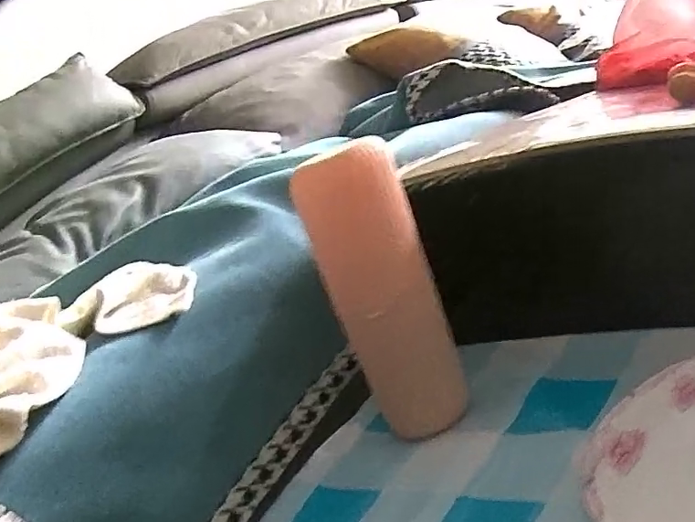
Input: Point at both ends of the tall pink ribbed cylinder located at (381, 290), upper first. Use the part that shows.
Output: (333, 149) and (436, 432)
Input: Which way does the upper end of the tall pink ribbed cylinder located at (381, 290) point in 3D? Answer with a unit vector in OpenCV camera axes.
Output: [-0.37, -0.90, -0.23]
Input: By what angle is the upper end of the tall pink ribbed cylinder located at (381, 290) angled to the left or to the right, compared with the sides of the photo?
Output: To the left by 20°.
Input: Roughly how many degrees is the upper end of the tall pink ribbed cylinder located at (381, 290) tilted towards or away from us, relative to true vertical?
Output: Towards us by 1°.
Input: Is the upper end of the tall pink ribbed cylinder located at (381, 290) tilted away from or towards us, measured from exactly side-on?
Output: Towards us.
